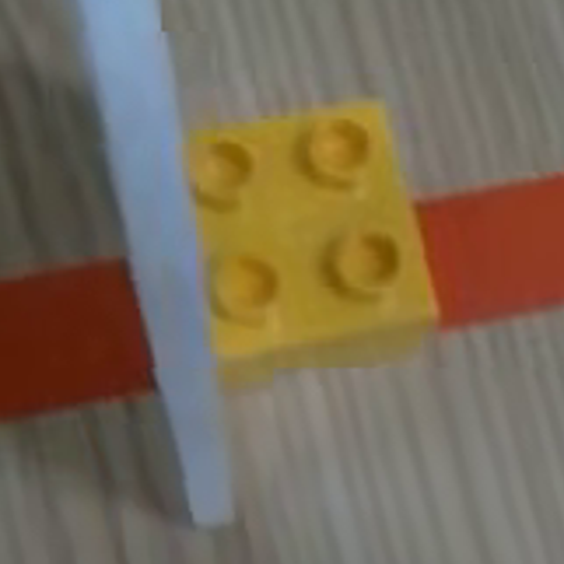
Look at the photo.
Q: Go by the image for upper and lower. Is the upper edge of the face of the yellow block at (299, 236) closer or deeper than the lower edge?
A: Deeper.
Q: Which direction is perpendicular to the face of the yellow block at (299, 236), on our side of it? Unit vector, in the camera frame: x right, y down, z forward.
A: (0.05, -0.26, -0.96)
